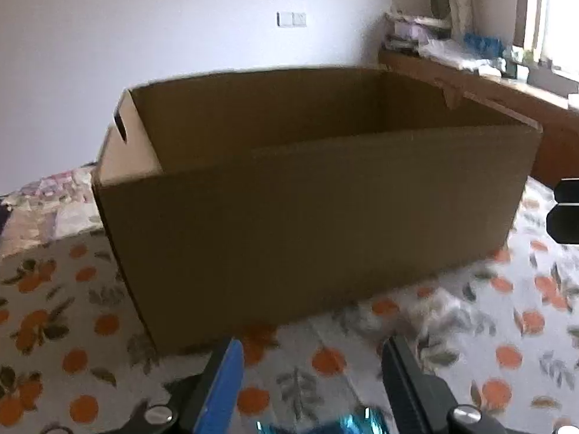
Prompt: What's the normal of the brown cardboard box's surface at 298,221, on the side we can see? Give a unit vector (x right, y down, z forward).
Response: (0.36, 0.53, -0.77)

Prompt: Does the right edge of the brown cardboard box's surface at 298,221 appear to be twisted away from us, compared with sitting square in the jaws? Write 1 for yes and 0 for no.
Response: 1

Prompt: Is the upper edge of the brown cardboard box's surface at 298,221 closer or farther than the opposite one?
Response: Closer

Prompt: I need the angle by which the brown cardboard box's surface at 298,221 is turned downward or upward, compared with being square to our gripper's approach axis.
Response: 26° down

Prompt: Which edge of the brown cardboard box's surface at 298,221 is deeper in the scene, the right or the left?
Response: Right

